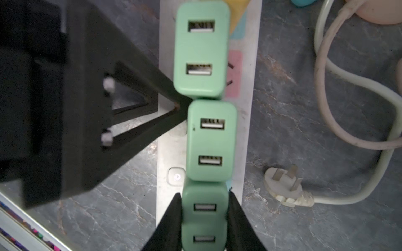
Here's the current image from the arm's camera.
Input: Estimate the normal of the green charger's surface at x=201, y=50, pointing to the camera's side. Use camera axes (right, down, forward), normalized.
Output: x=-0.08, y=0.07, z=-0.99
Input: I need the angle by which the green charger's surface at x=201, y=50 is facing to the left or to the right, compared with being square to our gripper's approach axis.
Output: left by 5°
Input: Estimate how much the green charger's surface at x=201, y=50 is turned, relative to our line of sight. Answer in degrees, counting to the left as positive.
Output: 5
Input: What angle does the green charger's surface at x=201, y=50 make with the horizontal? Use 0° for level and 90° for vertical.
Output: 6°
